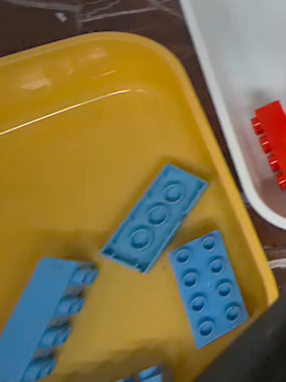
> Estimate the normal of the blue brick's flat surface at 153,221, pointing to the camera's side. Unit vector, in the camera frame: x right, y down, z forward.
x=-0.20, y=-0.16, z=-0.97
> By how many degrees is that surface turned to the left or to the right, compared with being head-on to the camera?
Left by 11°.
